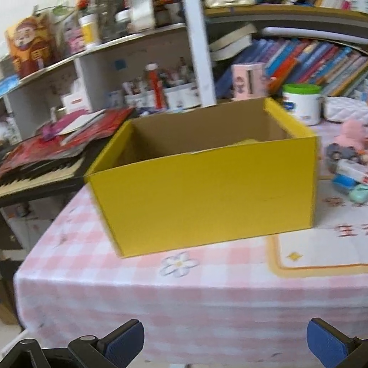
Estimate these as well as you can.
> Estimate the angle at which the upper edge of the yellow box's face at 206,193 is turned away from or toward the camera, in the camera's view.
31 degrees toward
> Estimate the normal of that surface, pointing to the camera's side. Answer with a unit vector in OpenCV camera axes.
[-0.02, 0.48, -0.88]
